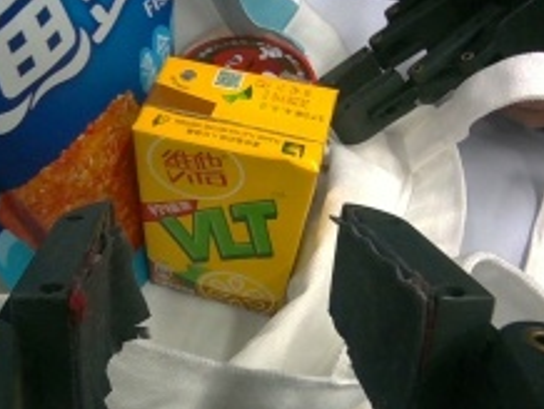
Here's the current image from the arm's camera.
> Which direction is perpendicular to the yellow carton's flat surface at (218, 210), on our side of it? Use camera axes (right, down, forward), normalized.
(-0.19, 0.74, -0.64)
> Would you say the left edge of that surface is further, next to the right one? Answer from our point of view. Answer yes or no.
yes
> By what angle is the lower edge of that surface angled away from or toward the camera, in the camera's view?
away by 51 deg
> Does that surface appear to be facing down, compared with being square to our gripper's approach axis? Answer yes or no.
yes
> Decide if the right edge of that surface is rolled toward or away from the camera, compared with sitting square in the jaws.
toward
